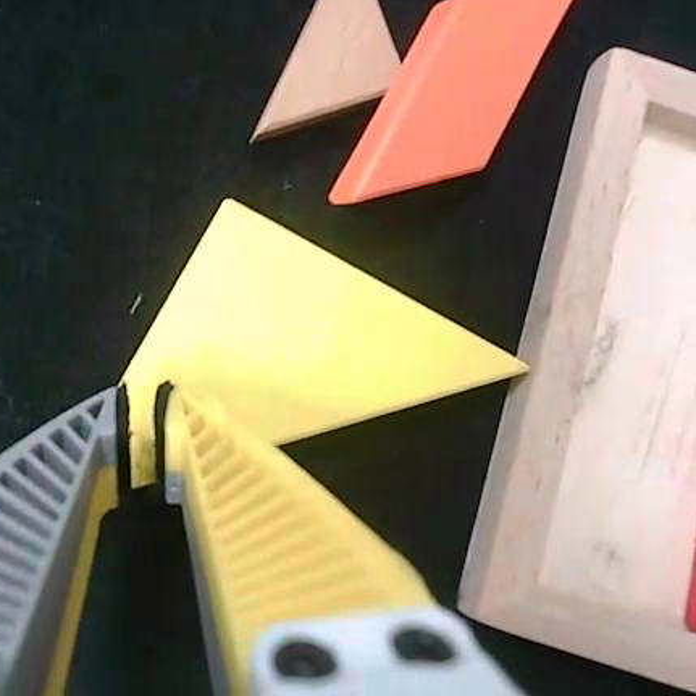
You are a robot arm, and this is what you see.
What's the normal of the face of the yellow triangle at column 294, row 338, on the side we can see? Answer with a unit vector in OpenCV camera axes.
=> (0.20, -0.06, -0.98)
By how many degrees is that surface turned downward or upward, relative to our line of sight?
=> 4° up
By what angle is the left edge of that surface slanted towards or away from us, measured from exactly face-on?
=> 8° towards
